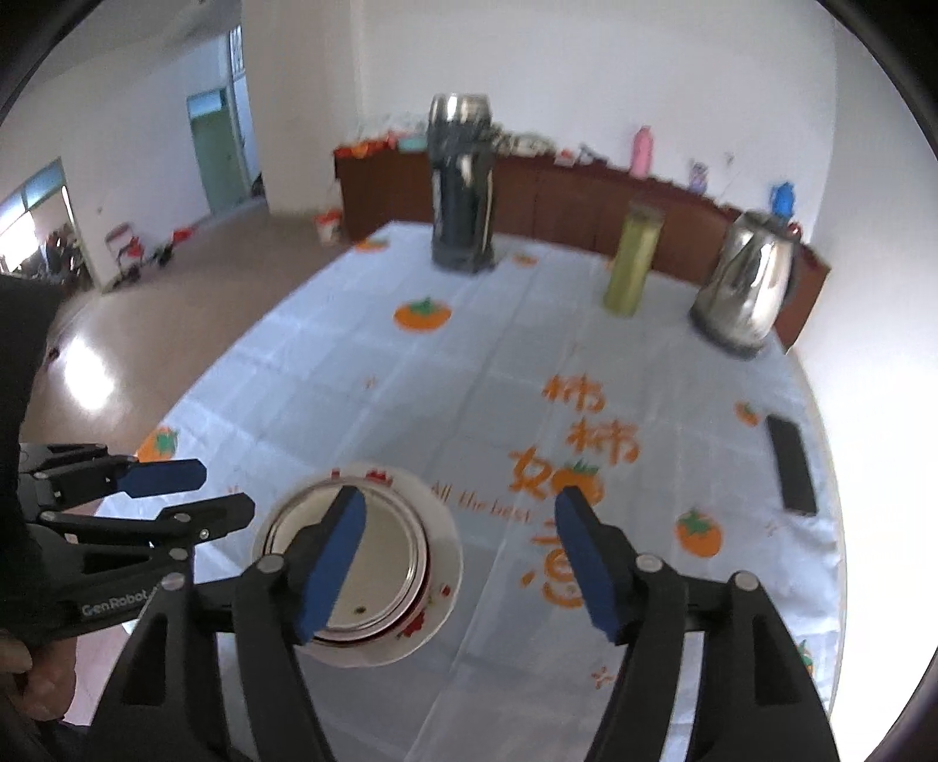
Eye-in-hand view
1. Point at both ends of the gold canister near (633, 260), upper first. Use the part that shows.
(646, 206) and (618, 313)
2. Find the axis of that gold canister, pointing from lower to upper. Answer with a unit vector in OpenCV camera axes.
[0.01, -0.71, -0.71]
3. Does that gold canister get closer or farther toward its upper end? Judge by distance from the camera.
closer
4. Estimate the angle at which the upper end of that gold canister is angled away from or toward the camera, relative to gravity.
0°
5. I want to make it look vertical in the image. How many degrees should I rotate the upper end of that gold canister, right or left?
turn it left by 14°
